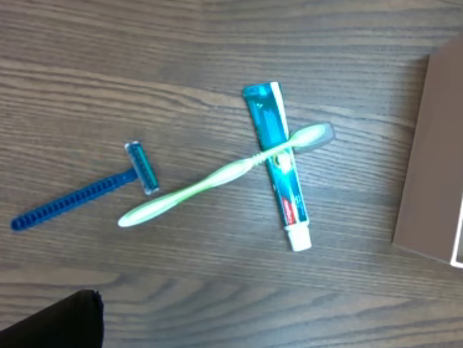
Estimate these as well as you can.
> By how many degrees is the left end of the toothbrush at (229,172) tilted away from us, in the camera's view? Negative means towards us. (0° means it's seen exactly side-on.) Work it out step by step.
Ends: left (118,224); right (331,125)
Axis, right to left (right, down, forward): x=-0.90, y=0.43, z=0.05
Result: 3
